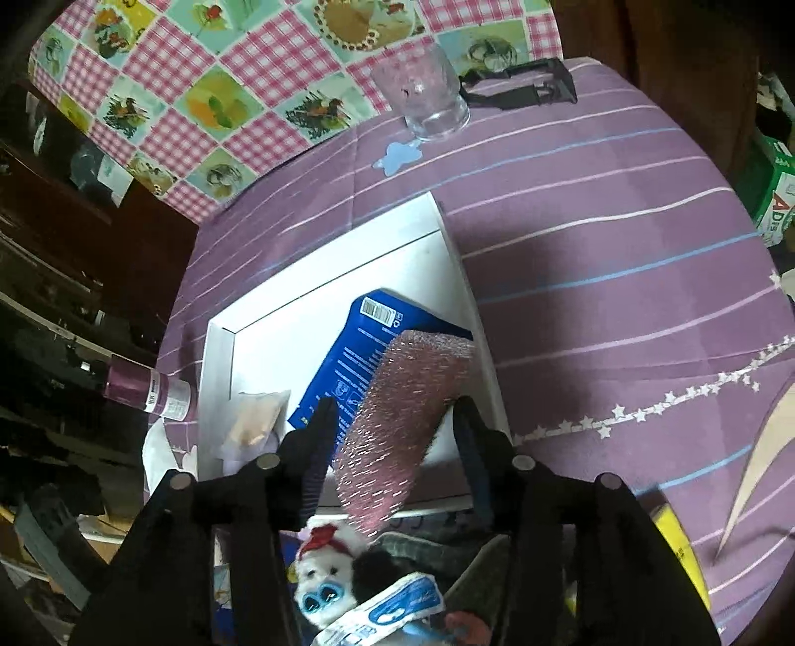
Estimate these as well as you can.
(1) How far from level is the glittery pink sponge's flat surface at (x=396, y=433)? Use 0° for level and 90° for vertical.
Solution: 7°.
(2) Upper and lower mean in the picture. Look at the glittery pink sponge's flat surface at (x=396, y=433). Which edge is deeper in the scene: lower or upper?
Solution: The upper edge.
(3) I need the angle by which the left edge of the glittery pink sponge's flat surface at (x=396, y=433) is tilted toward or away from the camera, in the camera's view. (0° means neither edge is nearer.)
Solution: 25° away from the camera.
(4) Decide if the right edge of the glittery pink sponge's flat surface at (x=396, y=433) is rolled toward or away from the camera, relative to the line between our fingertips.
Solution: Toward the camera.
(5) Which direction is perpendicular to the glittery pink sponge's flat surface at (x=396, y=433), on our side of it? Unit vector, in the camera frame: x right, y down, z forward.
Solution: [-0.41, -0.48, -0.77]
